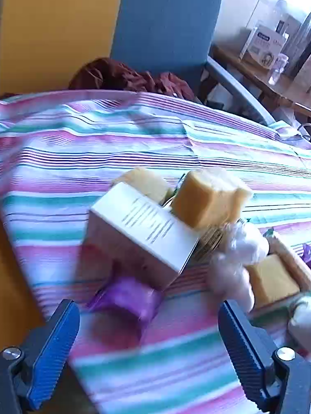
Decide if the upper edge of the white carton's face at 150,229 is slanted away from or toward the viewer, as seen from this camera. away from the viewer
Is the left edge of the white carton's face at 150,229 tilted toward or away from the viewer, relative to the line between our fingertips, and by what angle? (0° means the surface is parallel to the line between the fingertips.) 16° toward the viewer
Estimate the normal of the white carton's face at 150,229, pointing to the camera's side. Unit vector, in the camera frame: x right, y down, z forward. x=0.31, y=-0.61, z=-0.73
